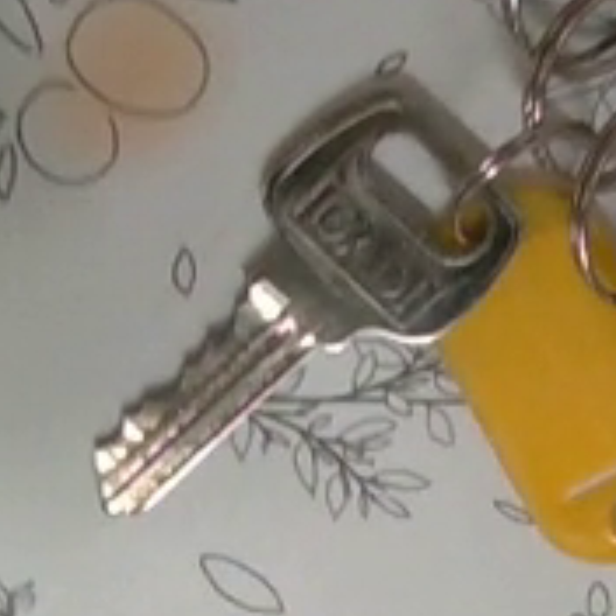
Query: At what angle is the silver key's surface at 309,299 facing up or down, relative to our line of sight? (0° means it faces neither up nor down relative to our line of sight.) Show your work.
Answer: Normal (right, down, forward): [0.00, 0.30, -0.95]
Result: 17 deg down
